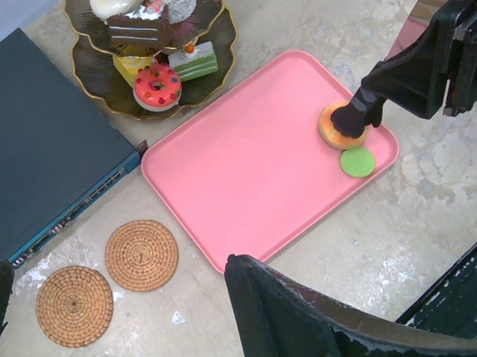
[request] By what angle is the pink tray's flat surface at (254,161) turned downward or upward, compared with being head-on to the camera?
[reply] Up by 20 degrees
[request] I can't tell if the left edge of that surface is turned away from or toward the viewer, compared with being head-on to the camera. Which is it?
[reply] Toward
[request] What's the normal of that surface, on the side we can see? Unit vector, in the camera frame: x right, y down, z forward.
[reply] [0.14, -0.29, -0.95]
